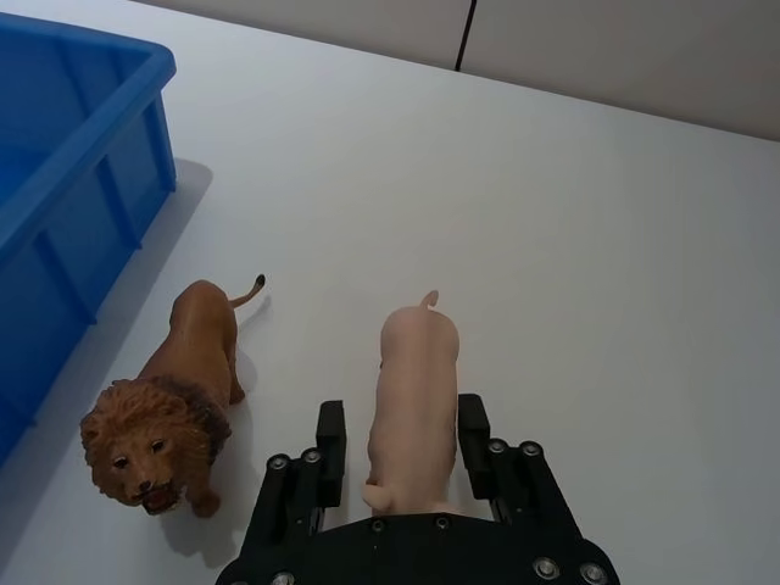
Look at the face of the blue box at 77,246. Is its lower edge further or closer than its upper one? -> further
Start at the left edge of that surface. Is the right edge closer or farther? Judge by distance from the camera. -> farther
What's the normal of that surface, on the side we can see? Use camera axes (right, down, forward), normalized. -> (0.97, 0.20, 0.13)
